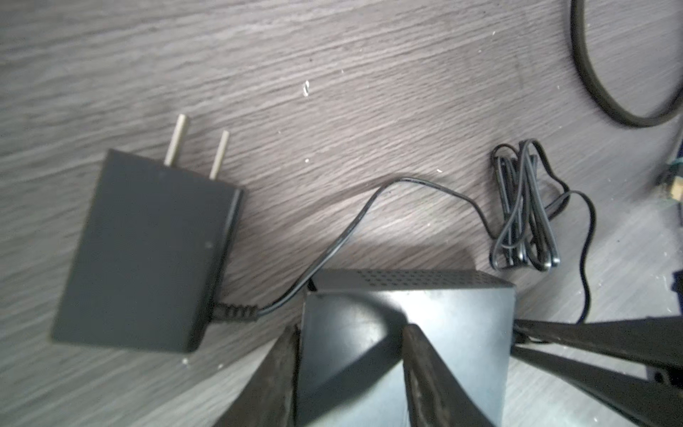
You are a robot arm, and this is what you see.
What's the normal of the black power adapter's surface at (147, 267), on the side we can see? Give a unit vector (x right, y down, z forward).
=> x=0.32, y=0.08, z=-0.94
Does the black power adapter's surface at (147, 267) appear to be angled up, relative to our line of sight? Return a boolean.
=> False
